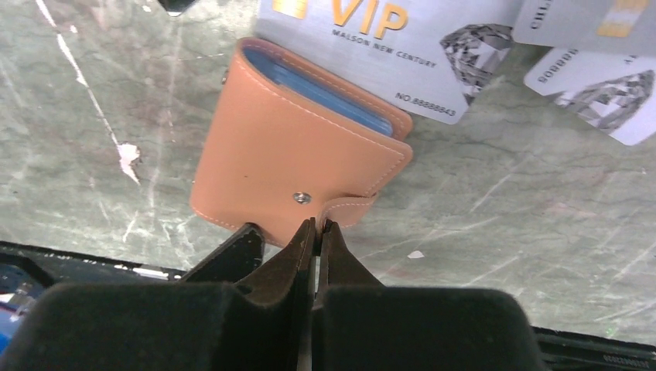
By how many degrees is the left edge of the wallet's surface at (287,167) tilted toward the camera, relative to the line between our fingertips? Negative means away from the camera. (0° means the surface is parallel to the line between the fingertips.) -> -7
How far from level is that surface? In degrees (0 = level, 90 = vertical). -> 3 deg
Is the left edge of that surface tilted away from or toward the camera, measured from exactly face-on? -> away
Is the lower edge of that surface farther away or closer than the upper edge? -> farther away
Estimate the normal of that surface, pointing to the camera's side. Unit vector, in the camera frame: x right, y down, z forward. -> (-0.14, 0.75, -0.65)
